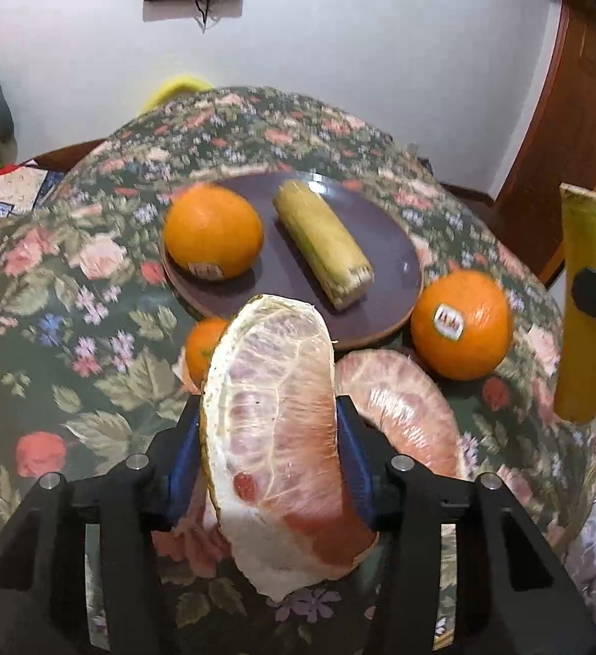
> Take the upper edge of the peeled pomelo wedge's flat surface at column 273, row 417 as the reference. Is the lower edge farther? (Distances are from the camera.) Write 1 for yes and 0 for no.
0
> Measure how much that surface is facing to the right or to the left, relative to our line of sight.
12 degrees right
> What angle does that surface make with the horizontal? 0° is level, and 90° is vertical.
8 degrees
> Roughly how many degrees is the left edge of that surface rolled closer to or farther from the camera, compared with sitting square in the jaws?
11 degrees closer
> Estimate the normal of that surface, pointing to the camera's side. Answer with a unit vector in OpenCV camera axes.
[0.27, -0.52, -0.81]
